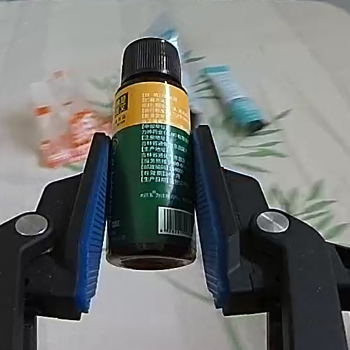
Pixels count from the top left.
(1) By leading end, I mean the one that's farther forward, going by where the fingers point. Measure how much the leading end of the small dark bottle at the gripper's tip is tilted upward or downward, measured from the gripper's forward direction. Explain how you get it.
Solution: Ends: upper (149, 37); lower (148, 269)
Axis, lower to upper (right, down, forward): [-0.03, -0.90, 0.43]
Fingers: [-0.07, -0.55, 0.83]
Result: upward by 31°
